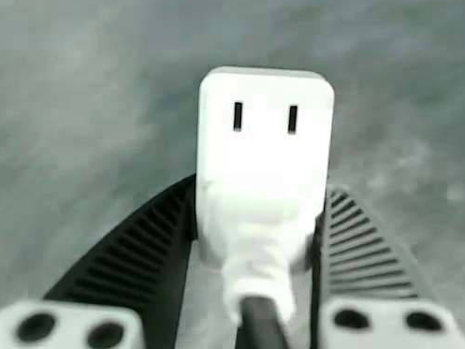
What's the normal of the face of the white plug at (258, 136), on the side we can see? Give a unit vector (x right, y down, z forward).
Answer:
x=-0.05, y=0.32, z=-0.95
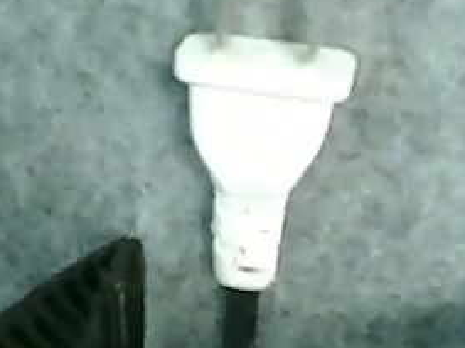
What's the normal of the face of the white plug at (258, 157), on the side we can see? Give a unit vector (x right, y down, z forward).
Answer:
x=-0.13, y=0.38, z=-0.92
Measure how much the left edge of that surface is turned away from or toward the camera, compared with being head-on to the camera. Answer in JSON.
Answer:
{"direction": "away", "degrees": 6}
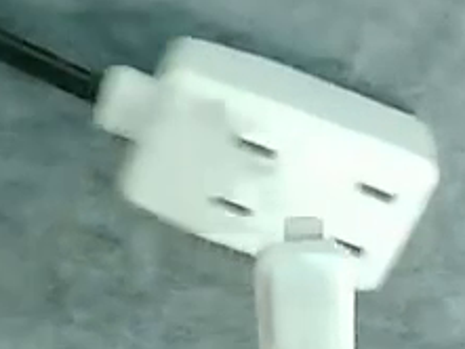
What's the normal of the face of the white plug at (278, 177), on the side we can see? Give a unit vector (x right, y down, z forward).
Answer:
x=-0.09, y=0.42, z=-0.90
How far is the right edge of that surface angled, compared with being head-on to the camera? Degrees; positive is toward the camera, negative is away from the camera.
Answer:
3
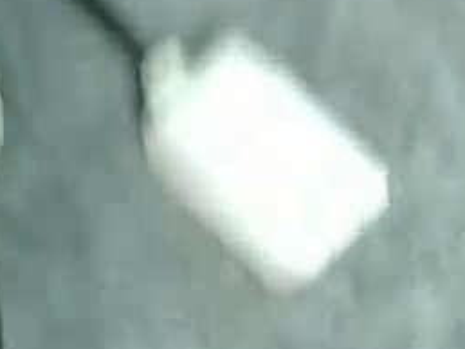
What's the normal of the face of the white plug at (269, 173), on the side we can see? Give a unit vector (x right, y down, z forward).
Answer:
x=0.29, y=-0.36, z=-0.89
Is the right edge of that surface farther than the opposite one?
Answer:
yes
